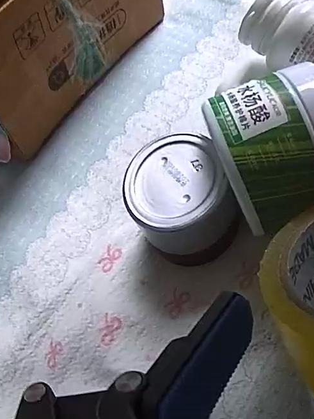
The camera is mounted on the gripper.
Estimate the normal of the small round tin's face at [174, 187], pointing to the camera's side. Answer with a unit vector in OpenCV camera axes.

[-0.31, -0.47, -0.83]

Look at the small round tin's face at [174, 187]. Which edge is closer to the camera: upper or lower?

Lower

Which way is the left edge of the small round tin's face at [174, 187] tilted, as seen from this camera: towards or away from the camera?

Away

